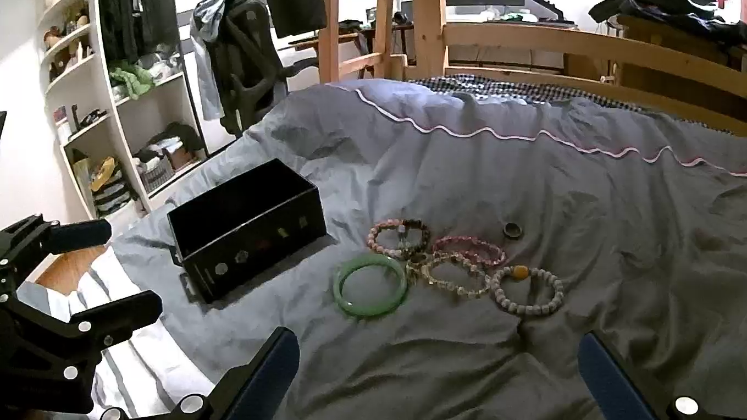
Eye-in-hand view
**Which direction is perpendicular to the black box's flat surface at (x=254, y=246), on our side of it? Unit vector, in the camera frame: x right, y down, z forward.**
[0.61, 0.38, -0.69]

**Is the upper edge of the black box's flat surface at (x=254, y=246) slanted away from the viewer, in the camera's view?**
no

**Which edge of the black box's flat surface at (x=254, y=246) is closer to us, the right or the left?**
the left edge

